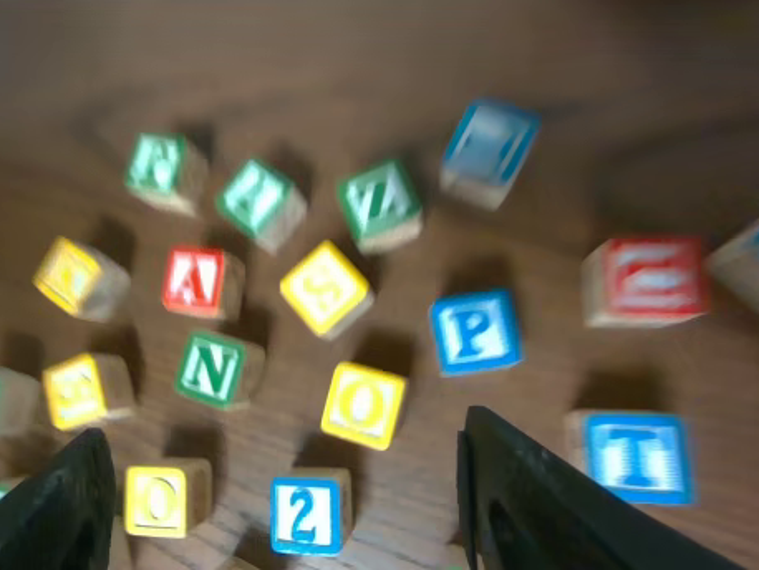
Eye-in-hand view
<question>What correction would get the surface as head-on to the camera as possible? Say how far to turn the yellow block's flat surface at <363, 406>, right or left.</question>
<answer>turn it right by 9 degrees</answer>
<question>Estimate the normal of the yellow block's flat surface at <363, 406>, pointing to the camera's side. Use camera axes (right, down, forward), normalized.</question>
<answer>(-0.13, -0.15, -0.98)</answer>
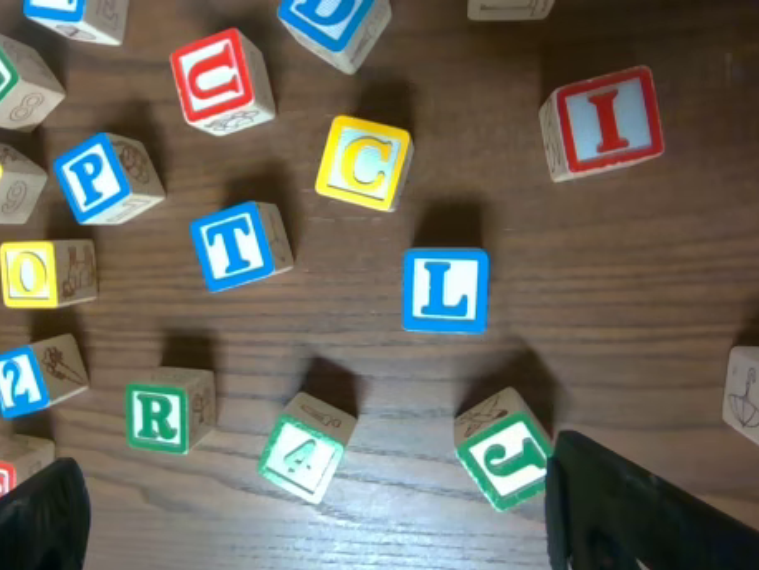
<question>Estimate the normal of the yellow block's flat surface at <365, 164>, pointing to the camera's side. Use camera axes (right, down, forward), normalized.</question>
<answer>(-0.12, 0.12, -0.99)</answer>
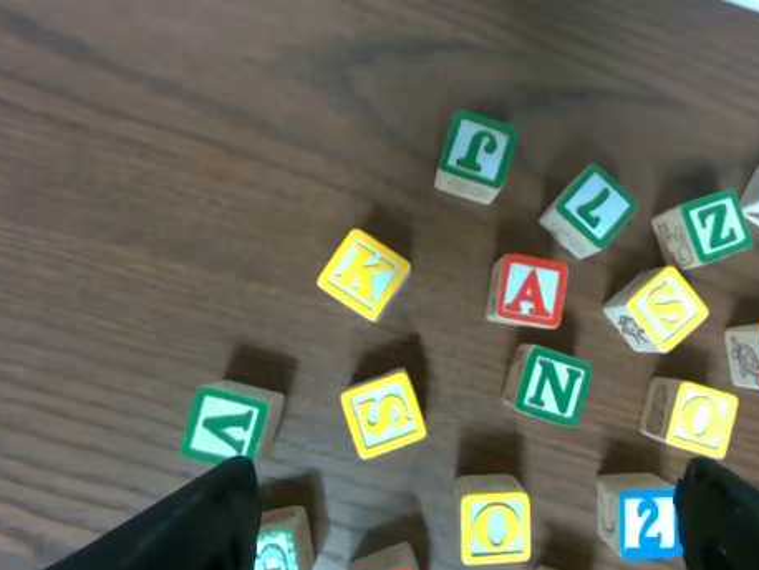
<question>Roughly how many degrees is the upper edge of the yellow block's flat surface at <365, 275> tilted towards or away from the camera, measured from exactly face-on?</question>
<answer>away by 6 degrees</answer>
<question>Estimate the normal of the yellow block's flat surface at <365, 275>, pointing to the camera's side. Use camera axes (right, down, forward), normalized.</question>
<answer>(-0.04, -0.09, -0.99)</answer>
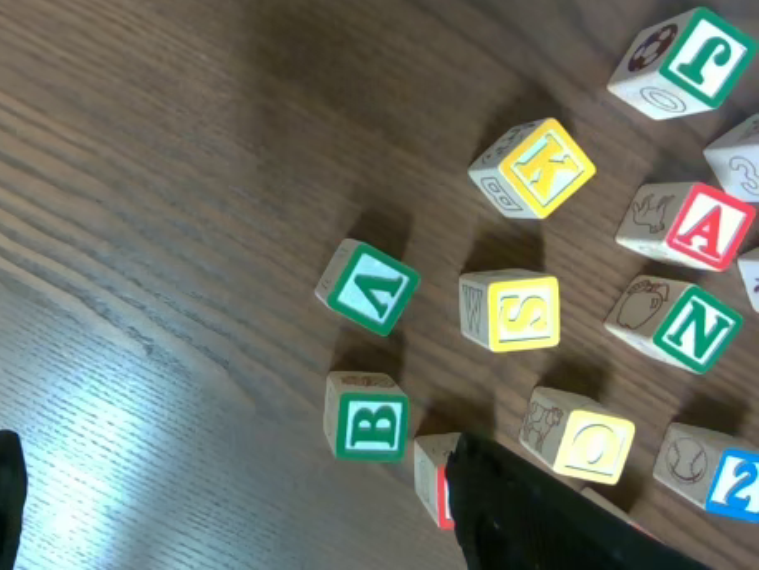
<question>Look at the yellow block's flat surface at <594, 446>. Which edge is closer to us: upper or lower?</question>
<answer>upper</answer>
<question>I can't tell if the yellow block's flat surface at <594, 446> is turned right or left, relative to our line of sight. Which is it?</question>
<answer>right</answer>
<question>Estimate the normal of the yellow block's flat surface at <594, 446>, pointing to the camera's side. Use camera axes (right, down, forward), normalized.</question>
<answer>(0.25, 0.15, -0.96)</answer>
